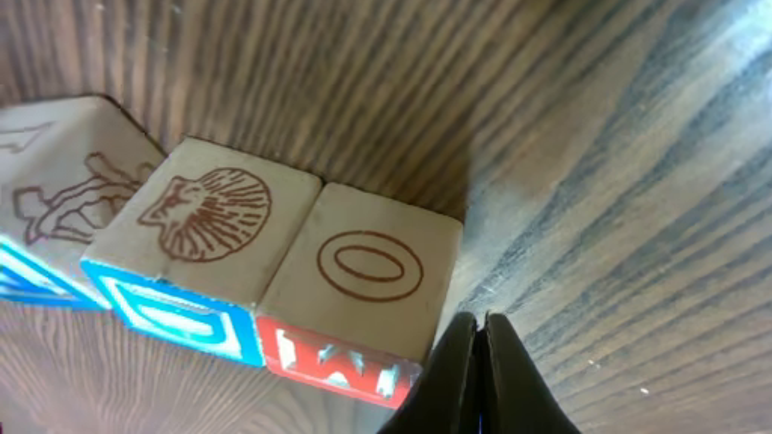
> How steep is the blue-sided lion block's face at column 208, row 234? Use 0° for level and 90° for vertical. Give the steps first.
Normal (right, down, forward): x=0.09, y=-0.54, z=-0.83
Up: x=-0.32, y=0.76, z=-0.56
Result: 89 degrees.
